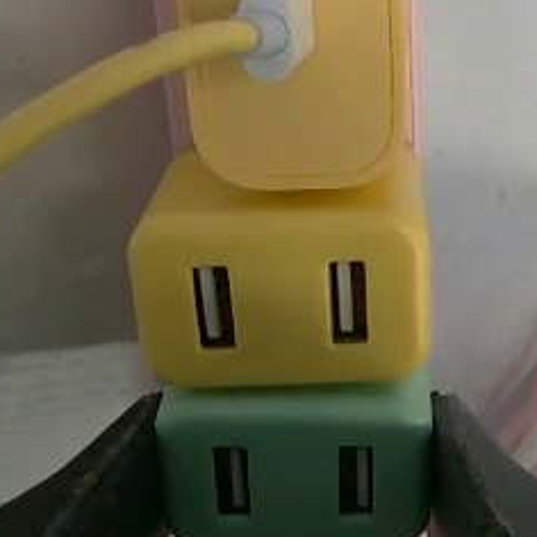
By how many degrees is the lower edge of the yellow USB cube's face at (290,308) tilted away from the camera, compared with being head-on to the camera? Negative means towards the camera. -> 24
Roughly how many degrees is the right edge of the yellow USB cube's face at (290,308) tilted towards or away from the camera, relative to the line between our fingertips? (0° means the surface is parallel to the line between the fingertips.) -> Towards the camera by 4 degrees
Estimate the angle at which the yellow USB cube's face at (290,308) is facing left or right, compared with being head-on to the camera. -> Left by 8 degrees
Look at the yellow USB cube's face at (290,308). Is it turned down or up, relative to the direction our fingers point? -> Up
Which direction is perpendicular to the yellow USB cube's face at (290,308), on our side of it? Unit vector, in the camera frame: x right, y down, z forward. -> x=-0.15, y=0.37, z=-0.92
